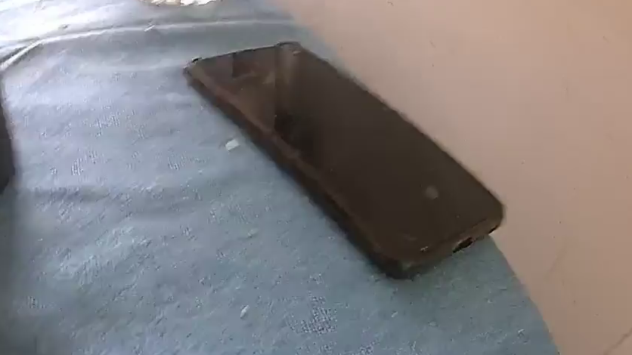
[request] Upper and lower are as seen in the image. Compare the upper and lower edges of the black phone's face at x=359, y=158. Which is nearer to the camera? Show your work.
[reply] Normal (right, down, forward): [0.18, -0.75, -0.64]
Result: lower
